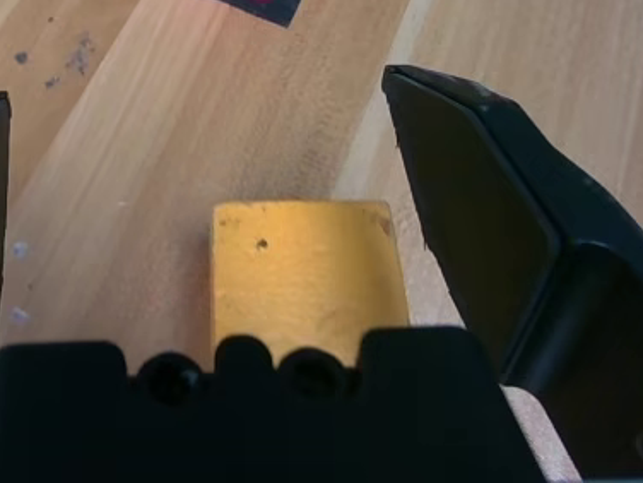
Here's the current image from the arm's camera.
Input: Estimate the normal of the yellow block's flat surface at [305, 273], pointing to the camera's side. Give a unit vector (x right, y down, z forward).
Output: (0.17, -0.26, -0.95)
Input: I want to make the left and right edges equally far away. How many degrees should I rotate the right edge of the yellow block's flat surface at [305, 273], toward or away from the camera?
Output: Turn it toward the camera by 9 deg.
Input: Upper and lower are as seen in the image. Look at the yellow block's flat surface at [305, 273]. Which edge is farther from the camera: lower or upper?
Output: Upper.
